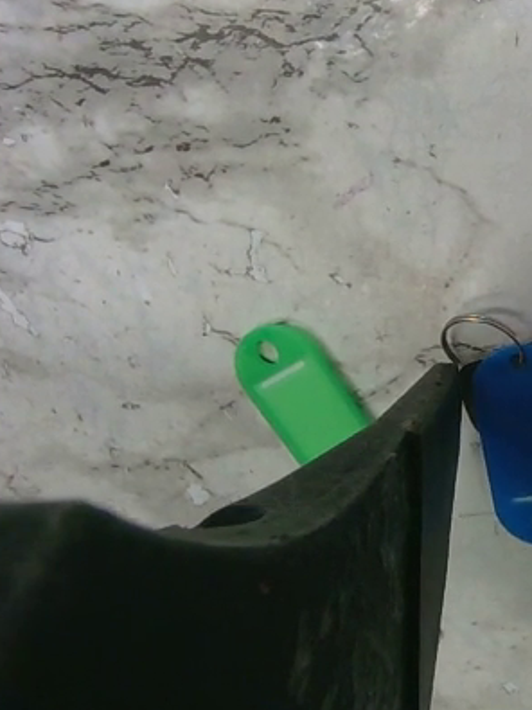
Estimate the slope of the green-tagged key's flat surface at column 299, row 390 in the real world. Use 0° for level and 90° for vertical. 4 degrees.
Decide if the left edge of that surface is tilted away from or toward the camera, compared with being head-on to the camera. Away.
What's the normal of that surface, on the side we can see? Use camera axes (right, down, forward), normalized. x=-0.52, y=0.35, z=-0.78
